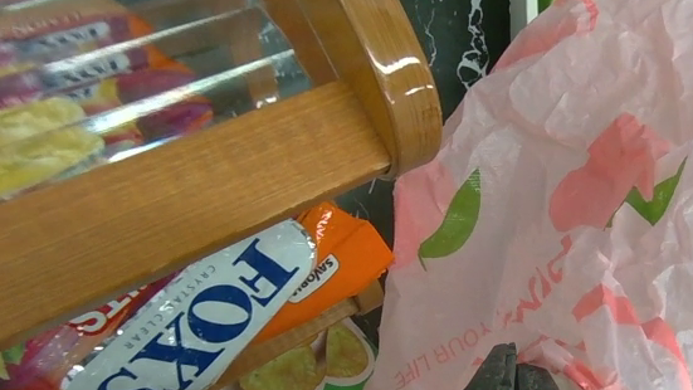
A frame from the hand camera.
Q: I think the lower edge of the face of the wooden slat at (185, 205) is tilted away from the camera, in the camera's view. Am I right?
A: nope
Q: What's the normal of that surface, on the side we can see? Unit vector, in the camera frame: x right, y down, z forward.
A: (0.12, -0.23, -0.97)
